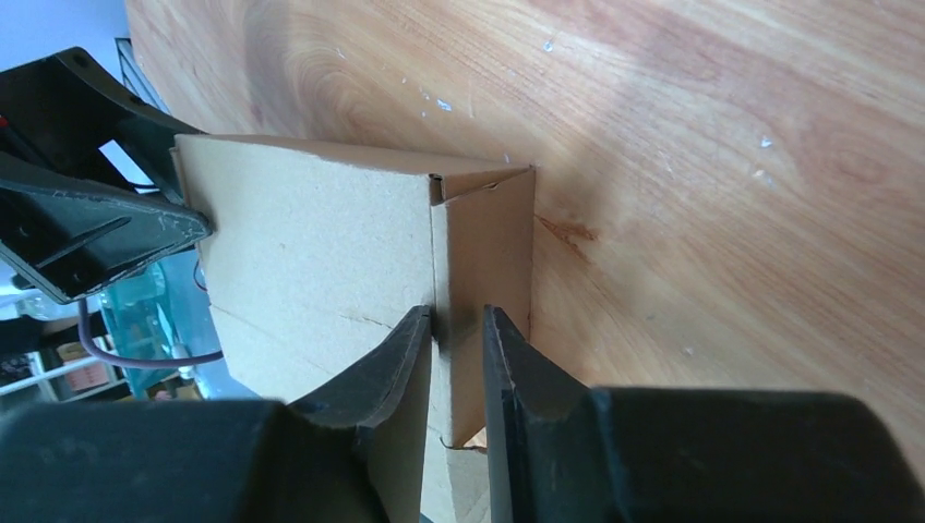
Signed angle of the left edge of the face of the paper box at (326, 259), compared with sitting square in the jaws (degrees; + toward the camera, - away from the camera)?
-38
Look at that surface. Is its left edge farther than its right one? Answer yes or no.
Yes.
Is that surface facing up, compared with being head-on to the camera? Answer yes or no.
No.
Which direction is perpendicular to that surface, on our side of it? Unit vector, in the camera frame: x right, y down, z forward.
(-0.62, 0.28, -0.74)
